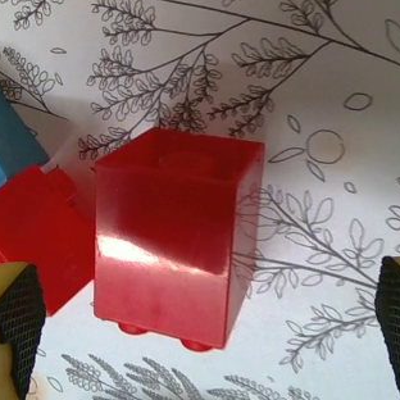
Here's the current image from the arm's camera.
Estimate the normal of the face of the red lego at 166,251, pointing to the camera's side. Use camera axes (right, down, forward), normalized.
x=-0.30, y=0.35, z=-0.89
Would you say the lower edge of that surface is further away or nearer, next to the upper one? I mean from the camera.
further away
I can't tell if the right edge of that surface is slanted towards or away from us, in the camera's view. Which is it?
towards us
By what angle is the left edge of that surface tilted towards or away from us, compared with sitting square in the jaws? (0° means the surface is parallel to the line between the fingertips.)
17° away from us
